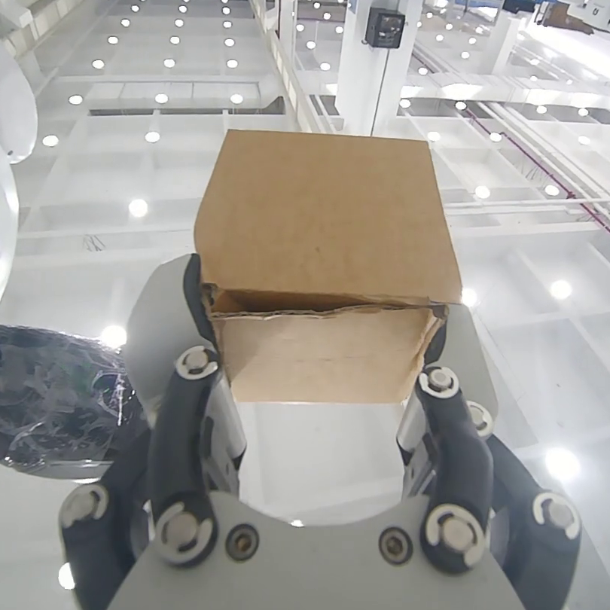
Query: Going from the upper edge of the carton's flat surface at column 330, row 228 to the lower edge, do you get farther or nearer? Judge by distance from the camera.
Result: nearer
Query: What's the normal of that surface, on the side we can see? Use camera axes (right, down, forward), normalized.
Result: [0.00, -0.51, -0.86]
